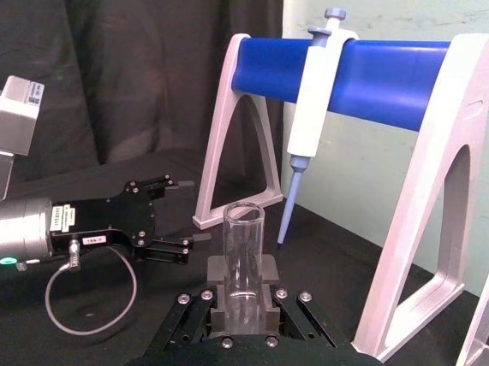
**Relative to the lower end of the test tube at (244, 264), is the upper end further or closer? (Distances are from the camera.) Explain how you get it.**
Ends: upper (244, 202); lower (244, 334)
Axis, lower to upper (right, down, forward): x=0.00, y=-0.95, z=-0.30
Result: closer

